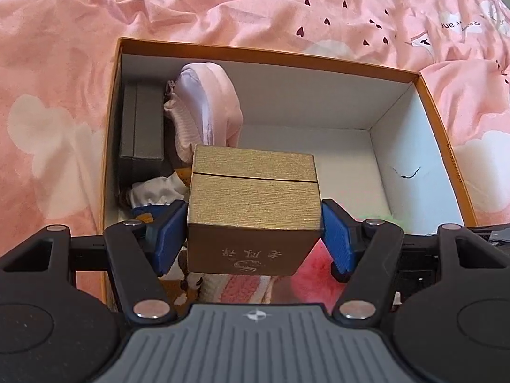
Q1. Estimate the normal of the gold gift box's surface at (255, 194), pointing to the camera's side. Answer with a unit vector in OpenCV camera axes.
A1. (0.12, -0.57, -0.81)

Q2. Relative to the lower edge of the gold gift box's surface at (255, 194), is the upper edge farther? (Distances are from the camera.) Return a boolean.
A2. True

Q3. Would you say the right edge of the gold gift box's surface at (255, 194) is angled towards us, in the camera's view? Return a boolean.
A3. False

